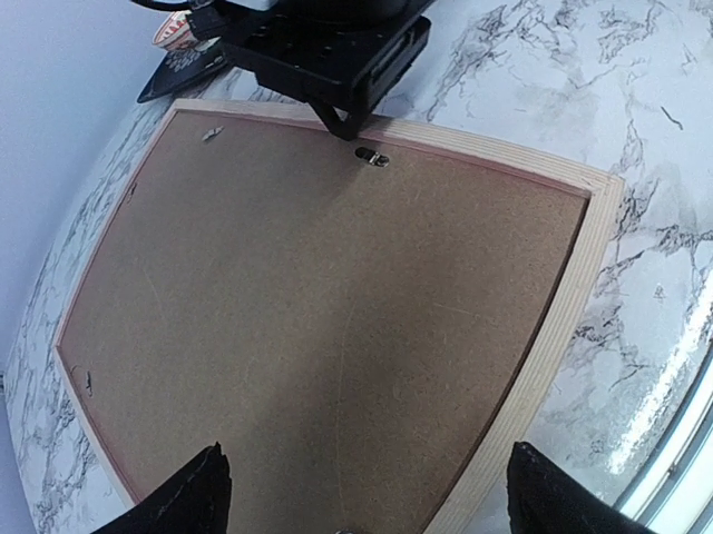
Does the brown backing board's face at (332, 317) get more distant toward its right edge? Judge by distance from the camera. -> No
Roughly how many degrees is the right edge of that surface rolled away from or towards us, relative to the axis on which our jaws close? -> 23 degrees towards
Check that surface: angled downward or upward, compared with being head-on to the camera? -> Up
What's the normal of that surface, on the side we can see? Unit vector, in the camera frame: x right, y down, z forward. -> (-0.42, -0.32, -0.85)
